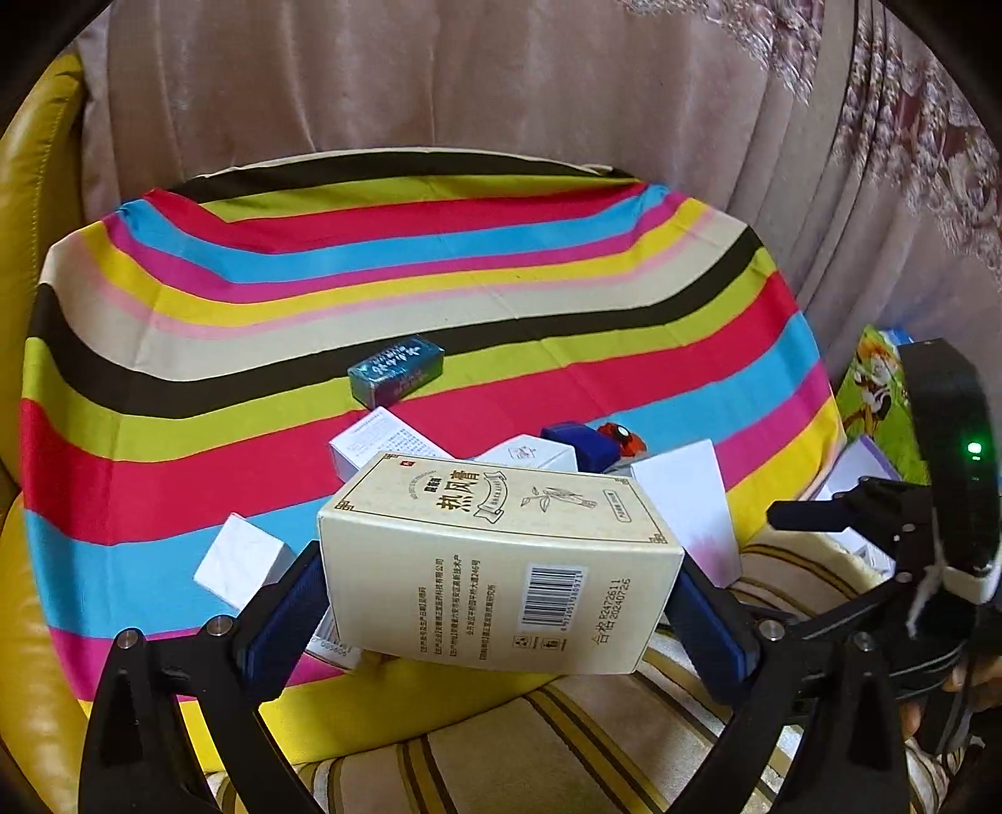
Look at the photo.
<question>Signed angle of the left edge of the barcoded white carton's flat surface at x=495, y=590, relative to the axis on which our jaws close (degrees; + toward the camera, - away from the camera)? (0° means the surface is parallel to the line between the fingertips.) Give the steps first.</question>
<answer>Normal (right, down, forward): [-0.03, 0.14, -0.99]
Line between the fingertips: [1.00, 0.01, 0.03]
Result: -4</answer>
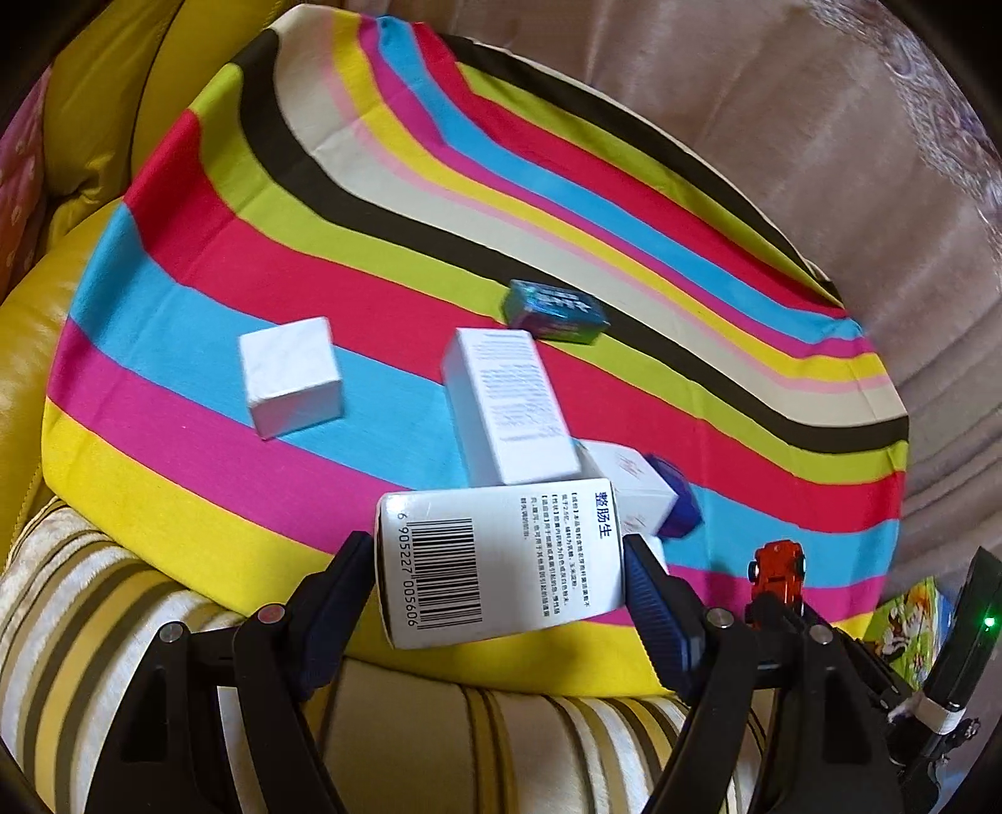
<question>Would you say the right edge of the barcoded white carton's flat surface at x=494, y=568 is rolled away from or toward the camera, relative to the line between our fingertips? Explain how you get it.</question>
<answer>Normal (right, down, forward): [0.25, -0.36, -0.90]
Line between the fingertips: [1.00, 0.01, 0.03]
Result: Away</answer>
